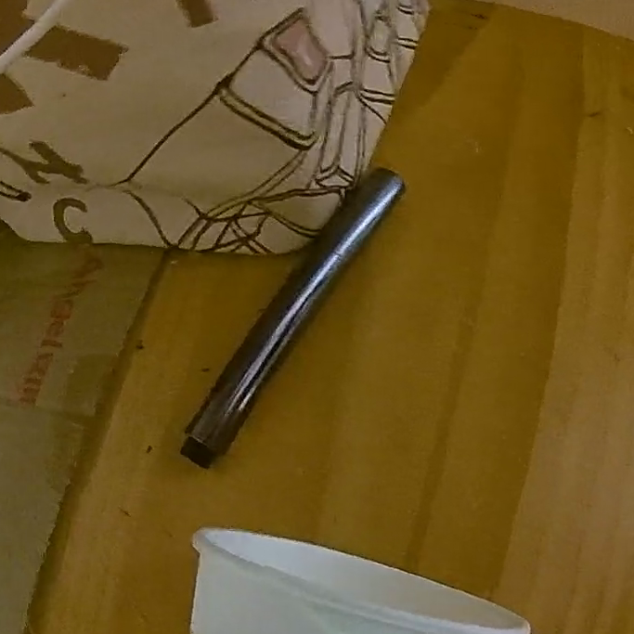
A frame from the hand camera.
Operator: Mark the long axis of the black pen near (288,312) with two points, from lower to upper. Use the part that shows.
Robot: (192,462) and (392,170)
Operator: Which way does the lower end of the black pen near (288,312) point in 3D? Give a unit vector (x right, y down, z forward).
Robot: (-0.52, 0.79, -0.33)
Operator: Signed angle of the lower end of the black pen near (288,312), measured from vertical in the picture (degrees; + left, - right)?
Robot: 34
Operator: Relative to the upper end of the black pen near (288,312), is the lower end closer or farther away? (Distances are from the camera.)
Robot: closer
